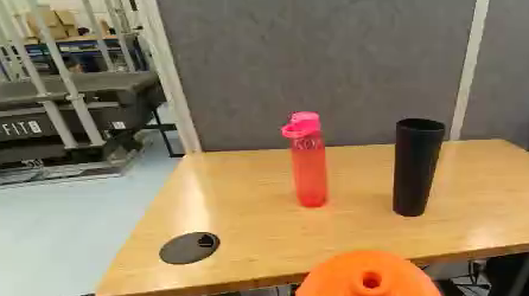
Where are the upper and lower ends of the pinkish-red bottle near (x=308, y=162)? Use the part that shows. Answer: (x=301, y=111) and (x=314, y=206)
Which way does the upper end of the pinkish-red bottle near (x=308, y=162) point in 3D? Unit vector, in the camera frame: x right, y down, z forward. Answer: (-0.16, -0.94, -0.30)
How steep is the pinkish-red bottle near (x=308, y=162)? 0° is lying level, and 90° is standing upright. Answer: 88 degrees
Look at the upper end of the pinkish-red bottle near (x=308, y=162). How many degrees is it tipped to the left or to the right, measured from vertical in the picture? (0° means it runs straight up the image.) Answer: 8 degrees to the left
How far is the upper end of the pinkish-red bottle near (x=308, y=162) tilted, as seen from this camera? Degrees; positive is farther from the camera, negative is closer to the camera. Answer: -21
